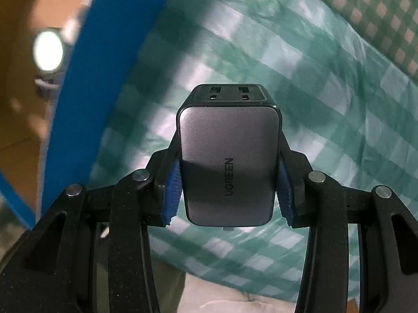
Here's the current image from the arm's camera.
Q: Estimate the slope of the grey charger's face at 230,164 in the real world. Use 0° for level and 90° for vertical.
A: 6 degrees
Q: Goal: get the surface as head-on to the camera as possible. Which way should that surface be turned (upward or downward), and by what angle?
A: turn it upward by 25 degrees
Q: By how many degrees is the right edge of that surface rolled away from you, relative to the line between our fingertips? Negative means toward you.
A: 1
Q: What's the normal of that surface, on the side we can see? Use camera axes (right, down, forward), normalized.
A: [-0.06, 0.39, -0.92]
